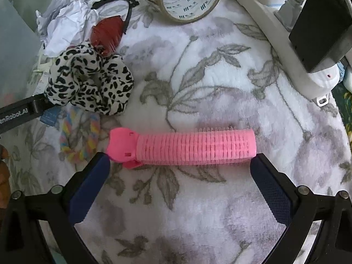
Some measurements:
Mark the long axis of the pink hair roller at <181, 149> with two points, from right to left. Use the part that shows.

<255, 144> and <106, 149>

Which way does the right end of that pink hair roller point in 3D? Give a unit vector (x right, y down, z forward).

x=0.98, y=-0.04, z=-0.18

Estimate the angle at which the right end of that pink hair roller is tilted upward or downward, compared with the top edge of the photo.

up by 2 degrees

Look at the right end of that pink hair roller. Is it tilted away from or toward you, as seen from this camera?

toward

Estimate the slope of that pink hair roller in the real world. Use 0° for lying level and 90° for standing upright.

1 degree

